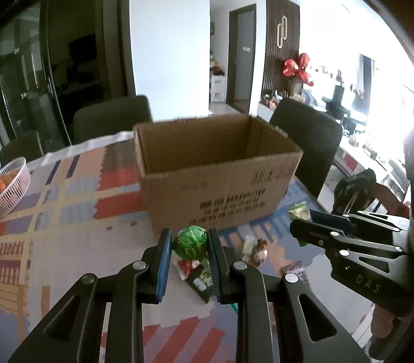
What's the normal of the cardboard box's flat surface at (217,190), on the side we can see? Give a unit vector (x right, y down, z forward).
x=0.33, y=0.66, z=-0.68

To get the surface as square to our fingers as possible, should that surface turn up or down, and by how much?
turn it up by 30 degrees

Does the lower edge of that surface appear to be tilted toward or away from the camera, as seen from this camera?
away

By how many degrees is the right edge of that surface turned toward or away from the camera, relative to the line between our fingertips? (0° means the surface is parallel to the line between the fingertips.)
away by 15 degrees

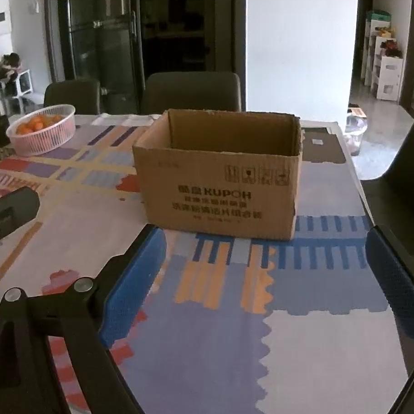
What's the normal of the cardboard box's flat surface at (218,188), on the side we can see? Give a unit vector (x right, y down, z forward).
x=-0.25, y=0.65, z=-0.72

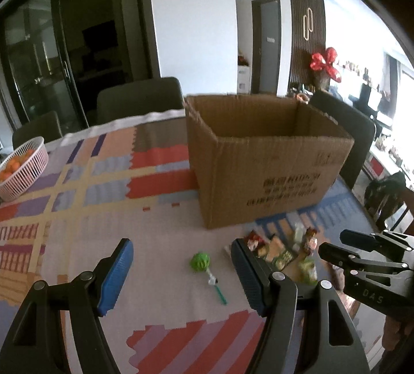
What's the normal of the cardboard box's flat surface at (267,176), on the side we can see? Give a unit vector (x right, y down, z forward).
x=0.22, y=0.71, z=-0.66

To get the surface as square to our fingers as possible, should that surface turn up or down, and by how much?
turn it up by 33 degrees

